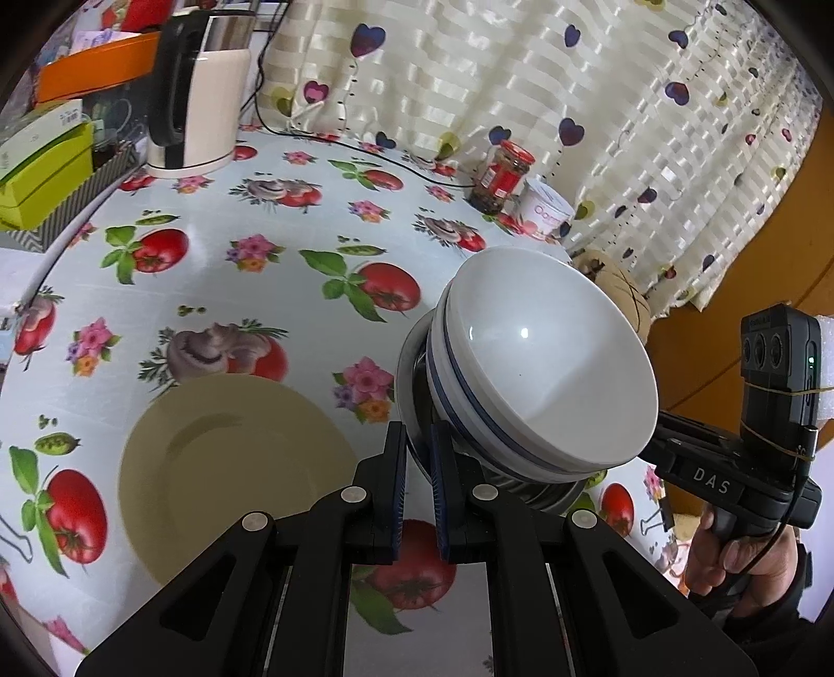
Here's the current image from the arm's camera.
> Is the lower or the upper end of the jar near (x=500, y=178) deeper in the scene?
lower
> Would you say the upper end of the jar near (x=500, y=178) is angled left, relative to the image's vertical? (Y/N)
N
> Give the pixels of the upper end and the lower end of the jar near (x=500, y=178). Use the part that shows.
(x=520, y=146) and (x=479, y=211)
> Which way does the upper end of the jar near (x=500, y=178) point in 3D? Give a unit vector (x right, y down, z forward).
(0.38, -0.55, -0.74)
